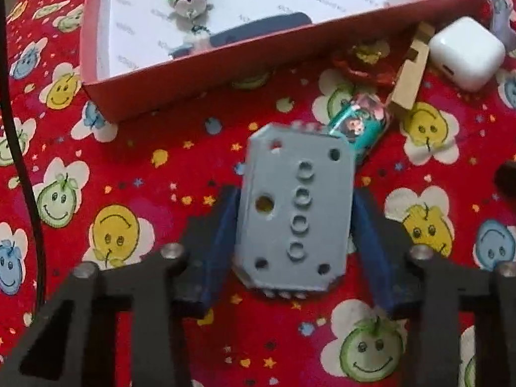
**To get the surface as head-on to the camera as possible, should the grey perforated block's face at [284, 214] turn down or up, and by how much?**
0 deg

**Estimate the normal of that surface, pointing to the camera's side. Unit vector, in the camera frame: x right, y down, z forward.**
x=-0.02, y=-0.07, z=-1.00

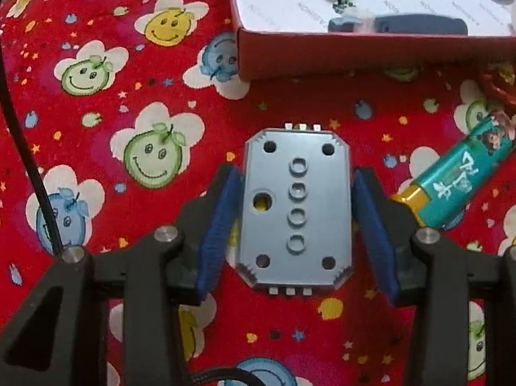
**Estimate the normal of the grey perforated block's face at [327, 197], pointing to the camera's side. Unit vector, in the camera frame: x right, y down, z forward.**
x=-0.06, y=-0.24, z=-0.97

